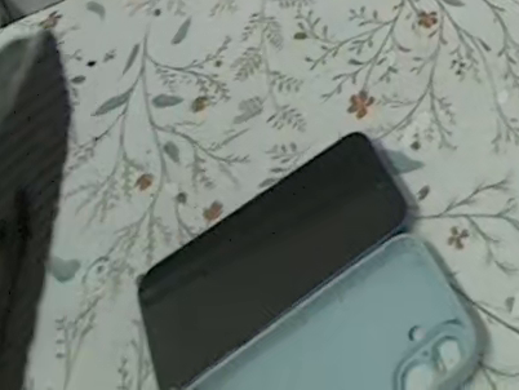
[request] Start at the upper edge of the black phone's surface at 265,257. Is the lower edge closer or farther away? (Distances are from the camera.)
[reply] Closer
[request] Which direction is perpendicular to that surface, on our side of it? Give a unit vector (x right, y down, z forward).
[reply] (-0.29, -0.62, -0.73)
